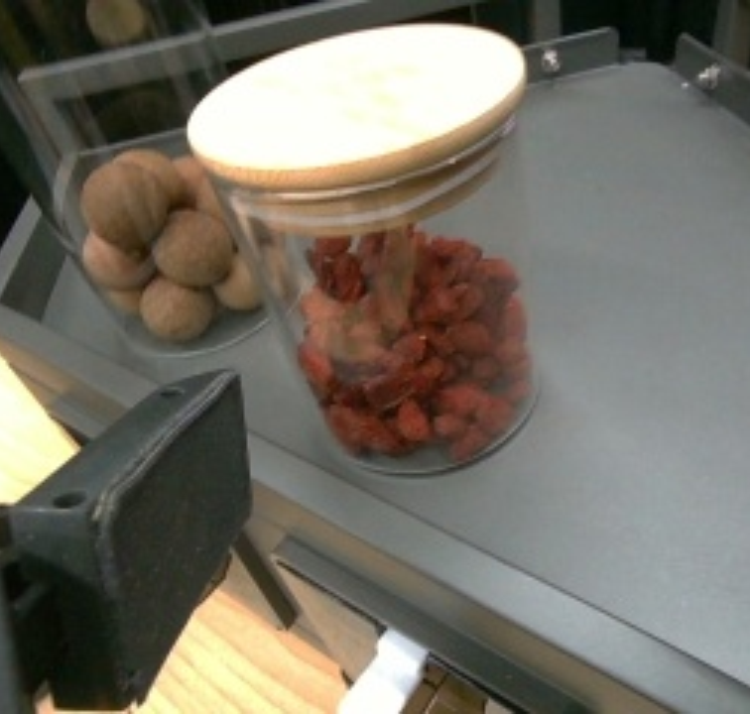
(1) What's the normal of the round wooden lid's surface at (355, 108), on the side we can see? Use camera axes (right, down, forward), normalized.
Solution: [-0.22, -0.70, -0.67]
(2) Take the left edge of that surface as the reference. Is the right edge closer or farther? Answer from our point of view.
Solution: closer
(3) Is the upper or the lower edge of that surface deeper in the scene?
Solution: the upper edge
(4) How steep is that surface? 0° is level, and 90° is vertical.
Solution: 0 degrees
